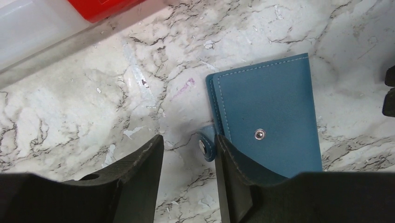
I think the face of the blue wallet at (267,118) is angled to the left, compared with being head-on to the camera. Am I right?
Nope.

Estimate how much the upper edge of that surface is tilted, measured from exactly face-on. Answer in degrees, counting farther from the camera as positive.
-9

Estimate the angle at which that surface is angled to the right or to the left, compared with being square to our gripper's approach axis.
5 degrees right.

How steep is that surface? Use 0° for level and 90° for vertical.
6 degrees.

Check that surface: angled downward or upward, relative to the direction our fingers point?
Up.

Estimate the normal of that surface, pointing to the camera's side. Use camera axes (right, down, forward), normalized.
(0.07, 0.11, -0.99)

